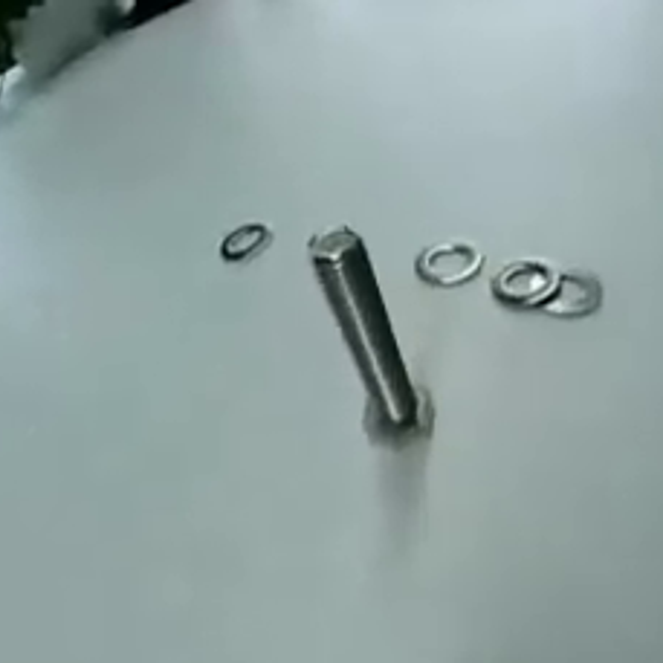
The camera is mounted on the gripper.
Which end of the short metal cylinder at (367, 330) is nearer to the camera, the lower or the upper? upper
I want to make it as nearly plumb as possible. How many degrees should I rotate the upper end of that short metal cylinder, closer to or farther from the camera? turn it 1° closer to the camera
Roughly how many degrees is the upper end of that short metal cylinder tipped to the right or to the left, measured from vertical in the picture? 21° left
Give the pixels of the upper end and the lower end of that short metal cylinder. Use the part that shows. (329, 229) and (406, 432)
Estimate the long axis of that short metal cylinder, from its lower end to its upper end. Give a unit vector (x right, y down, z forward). x=-0.30, y=-0.65, z=-0.70
